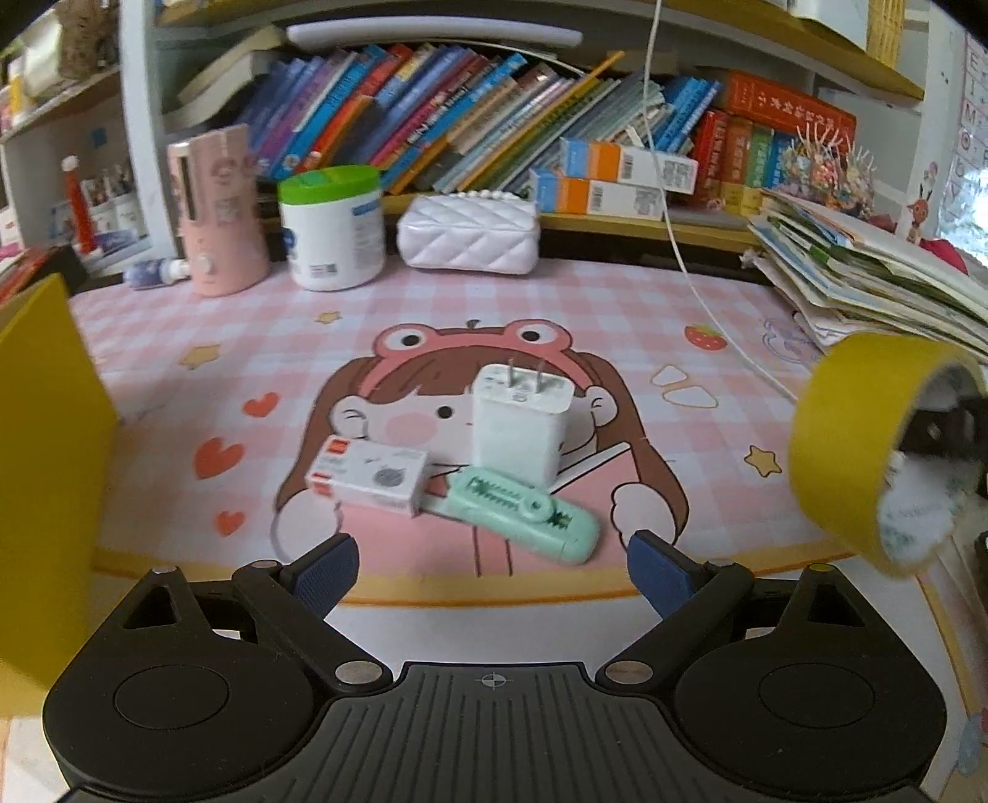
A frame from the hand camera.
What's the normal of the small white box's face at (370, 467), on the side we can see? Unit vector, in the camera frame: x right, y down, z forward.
(0.03, -0.76, -0.65)

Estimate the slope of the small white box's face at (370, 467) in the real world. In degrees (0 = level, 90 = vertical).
1°

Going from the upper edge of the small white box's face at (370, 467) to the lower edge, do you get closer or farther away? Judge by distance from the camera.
closer

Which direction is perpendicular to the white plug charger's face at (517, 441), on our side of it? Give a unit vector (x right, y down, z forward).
(-0.29, 0.50, -0.81)

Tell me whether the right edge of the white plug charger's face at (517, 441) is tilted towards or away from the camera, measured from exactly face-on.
towards

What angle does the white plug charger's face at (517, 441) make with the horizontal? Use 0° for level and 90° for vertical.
83°

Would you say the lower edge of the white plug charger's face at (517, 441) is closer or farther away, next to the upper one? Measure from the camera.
farther away

